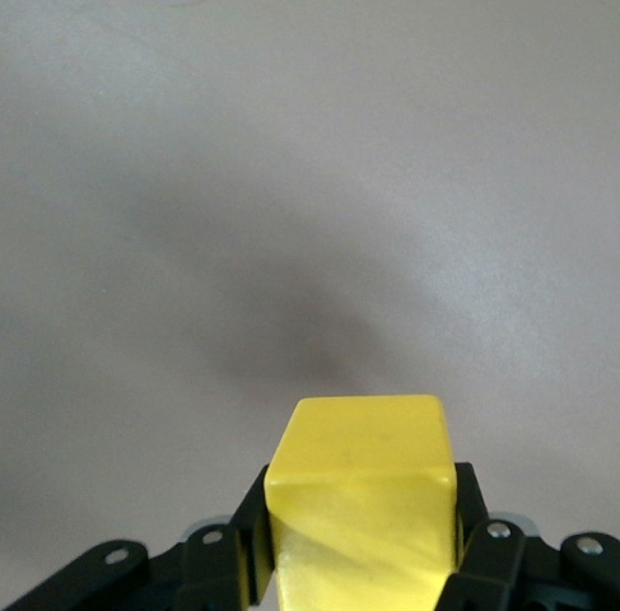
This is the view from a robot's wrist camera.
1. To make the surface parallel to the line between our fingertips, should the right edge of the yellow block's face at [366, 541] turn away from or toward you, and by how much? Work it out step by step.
Normal (right, down, forward): x=-0.17, y=0.20, z=-0.96
Line between the fingertips: x=0.98, y=-0.01, z=-0.17
Result: 0°
